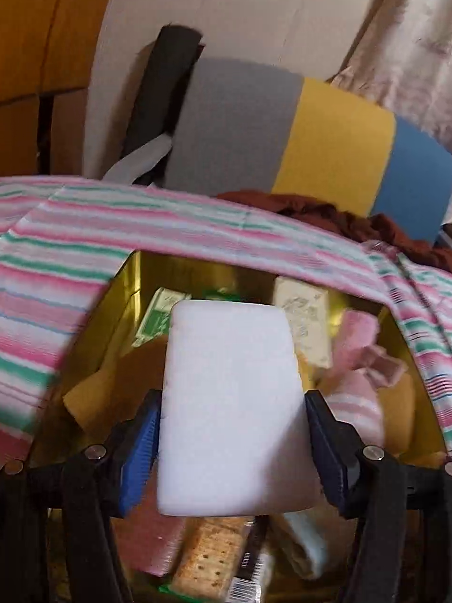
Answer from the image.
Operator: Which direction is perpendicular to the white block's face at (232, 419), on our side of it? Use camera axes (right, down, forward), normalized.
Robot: (0.11, -0.68, -0.72)
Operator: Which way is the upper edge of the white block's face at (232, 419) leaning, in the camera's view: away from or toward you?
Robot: Away.
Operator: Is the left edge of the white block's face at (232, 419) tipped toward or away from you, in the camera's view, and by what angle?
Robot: Toward by 8 degrees.
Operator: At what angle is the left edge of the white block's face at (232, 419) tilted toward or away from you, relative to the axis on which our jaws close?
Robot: Toward by 7 degrees.
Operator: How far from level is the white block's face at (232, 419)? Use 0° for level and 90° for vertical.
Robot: 7 degrees.
